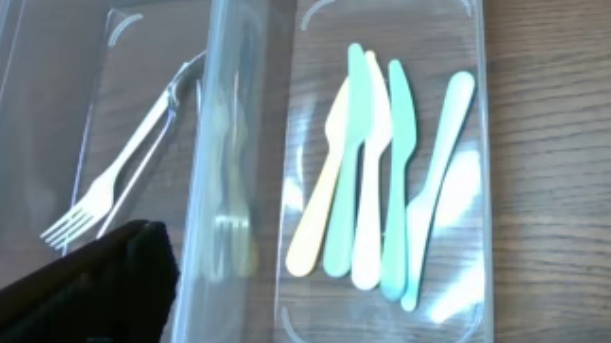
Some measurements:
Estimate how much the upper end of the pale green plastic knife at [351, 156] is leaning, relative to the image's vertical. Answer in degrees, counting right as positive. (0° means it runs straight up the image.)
8
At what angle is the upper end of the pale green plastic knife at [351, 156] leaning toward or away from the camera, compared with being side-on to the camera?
7° away.
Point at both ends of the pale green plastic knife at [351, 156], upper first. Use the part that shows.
[366, 45] and [334, 277]
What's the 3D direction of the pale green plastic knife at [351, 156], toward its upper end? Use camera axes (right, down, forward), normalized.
[0.14, -0.99, 0.09]
